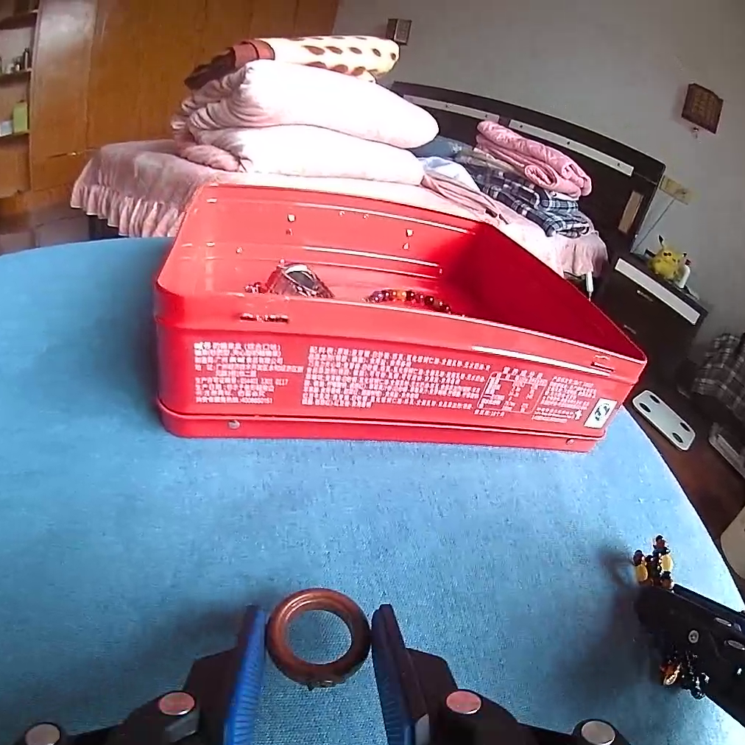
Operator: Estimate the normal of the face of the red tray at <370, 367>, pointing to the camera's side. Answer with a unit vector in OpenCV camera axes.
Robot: x=0.22, y=0.56, z=-0.80
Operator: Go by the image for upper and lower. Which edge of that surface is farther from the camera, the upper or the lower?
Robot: lower
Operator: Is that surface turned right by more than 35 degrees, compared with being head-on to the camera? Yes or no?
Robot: no
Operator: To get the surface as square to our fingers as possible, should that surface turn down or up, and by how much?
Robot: turn it up by 35 degrees
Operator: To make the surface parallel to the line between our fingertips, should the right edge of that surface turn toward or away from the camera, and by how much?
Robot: turn it toward the camera by 7 degrees
